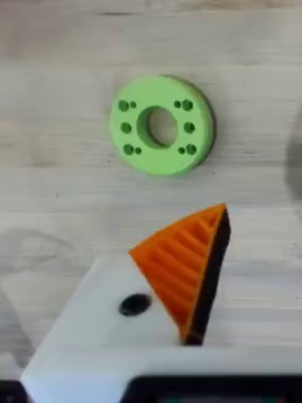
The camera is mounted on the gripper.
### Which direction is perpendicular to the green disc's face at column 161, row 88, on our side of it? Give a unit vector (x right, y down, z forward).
[-0.45, 0.24, -0.86]

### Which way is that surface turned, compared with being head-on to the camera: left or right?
left

